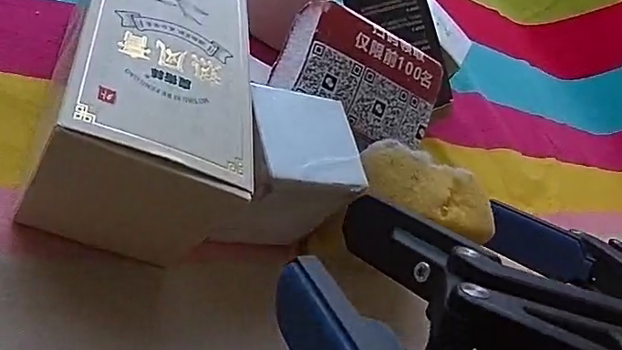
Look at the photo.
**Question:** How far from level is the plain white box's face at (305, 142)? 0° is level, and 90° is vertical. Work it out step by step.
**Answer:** Normal (right, down, forward): (0.57, -0.49, -0.65)
Up: (0.59, -0.50, -0.64)
Result: 1 deg

